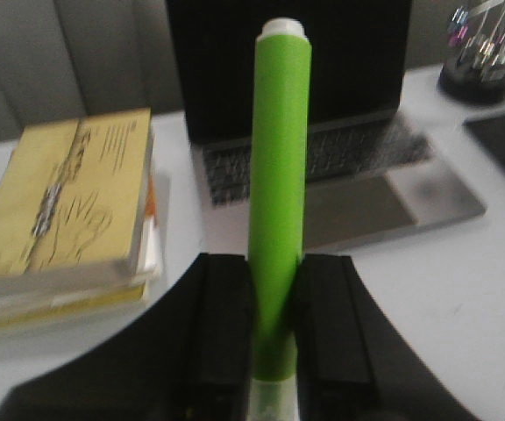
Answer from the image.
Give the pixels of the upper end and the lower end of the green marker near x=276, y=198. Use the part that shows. x=282, y=18 and x=270, y=381
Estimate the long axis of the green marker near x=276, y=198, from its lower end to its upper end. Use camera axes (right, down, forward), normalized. x=0.03, y=-1.00, z=-0.09
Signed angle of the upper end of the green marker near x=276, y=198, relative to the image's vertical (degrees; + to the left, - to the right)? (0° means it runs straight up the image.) -2
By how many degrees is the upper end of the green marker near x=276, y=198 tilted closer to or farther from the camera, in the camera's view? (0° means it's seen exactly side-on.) 4° closer to the camera
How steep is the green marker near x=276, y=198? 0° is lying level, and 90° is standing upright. 49°
